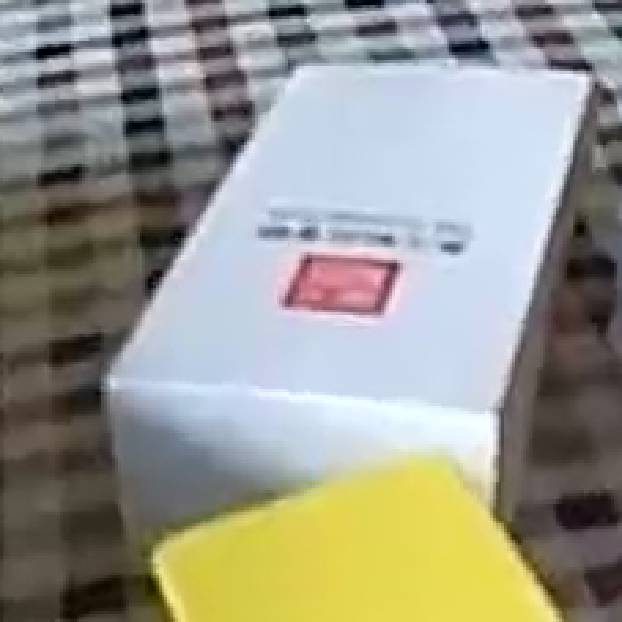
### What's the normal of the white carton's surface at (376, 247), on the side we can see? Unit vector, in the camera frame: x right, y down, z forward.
[-0.06, -0.83, -0.55]

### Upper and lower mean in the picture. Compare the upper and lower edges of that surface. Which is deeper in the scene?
upper

